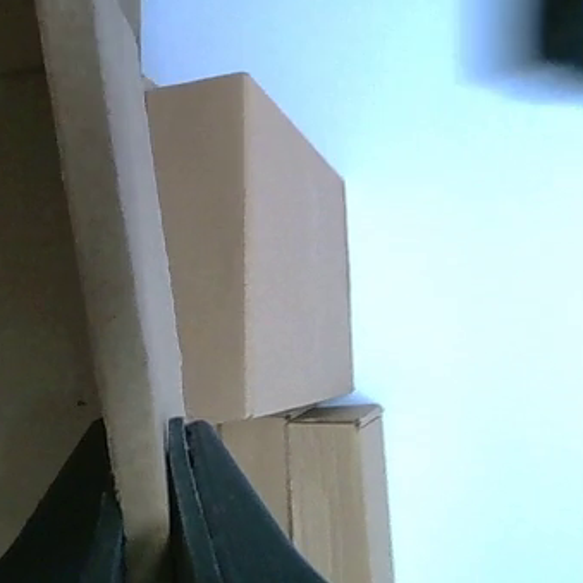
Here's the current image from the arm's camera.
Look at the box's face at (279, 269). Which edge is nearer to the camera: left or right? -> left
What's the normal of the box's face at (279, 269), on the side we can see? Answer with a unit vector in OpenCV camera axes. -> [0.96, -0.04, -0.27]
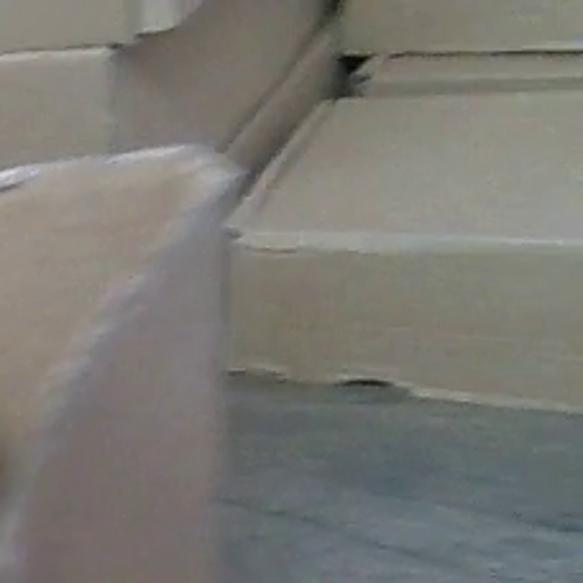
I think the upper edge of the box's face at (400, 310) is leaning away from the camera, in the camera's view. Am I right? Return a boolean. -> false
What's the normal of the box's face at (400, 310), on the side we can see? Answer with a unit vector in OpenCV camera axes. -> [-0.28, 0.44, -0.85]
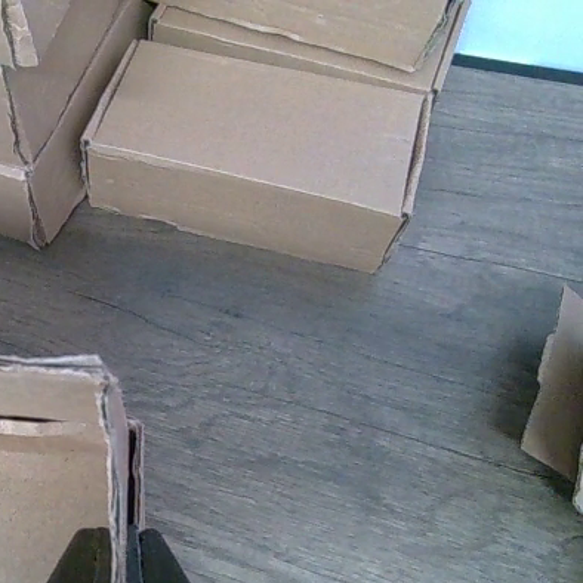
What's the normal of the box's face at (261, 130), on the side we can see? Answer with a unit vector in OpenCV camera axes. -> [0.21, -0.50, -0.84]
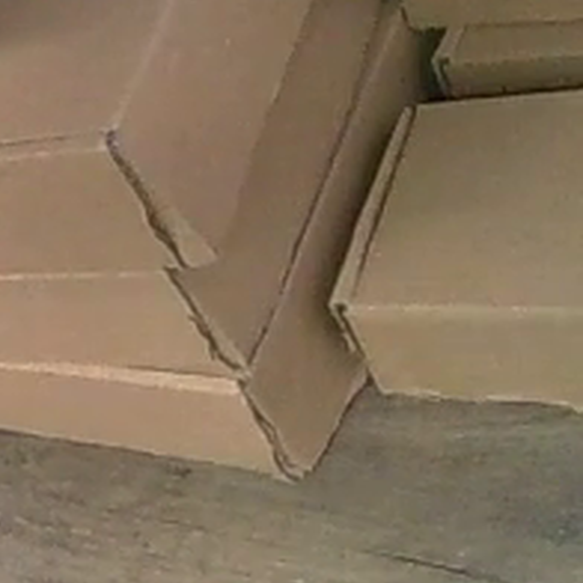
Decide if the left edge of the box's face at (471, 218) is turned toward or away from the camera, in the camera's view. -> away
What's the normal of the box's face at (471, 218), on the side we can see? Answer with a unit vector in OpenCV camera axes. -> [-0.32, -0.56, -0.77]
